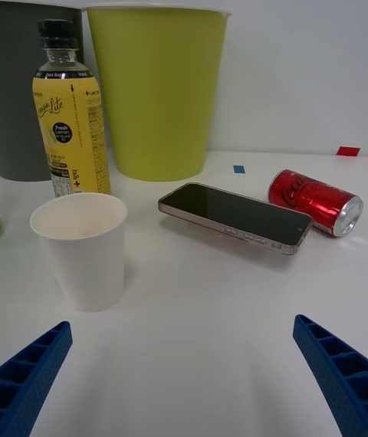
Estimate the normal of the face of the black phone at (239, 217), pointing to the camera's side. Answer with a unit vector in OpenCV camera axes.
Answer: x=0.03, y=-0.87, z=-0.48
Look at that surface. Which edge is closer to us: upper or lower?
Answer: lower
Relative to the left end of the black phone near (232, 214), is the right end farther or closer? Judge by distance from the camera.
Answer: closer
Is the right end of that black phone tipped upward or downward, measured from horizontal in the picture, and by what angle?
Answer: down by 17°
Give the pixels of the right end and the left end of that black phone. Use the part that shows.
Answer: (307, 238) and (161, 192)
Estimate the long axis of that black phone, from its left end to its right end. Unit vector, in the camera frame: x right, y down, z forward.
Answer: x=0.84, y=0.29, z=-0.47
